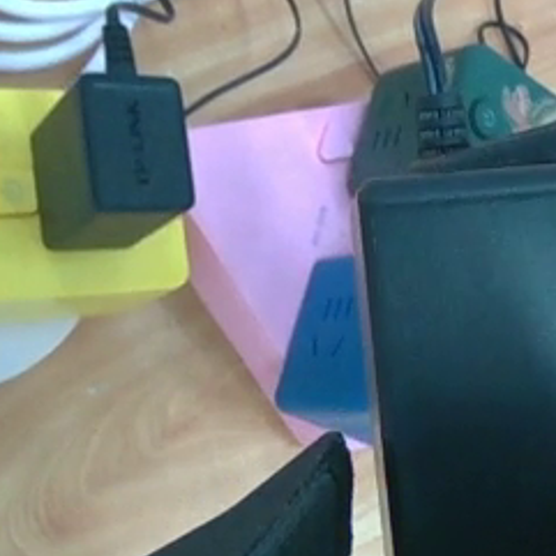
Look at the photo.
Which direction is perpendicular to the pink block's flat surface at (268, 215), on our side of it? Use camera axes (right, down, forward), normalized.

[0.52, -0.07, -0.85]

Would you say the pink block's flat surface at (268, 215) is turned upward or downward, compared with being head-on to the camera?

Up

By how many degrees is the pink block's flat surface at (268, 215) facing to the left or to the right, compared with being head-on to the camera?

Right by 31 degrees

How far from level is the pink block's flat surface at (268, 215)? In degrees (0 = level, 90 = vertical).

11 degrees

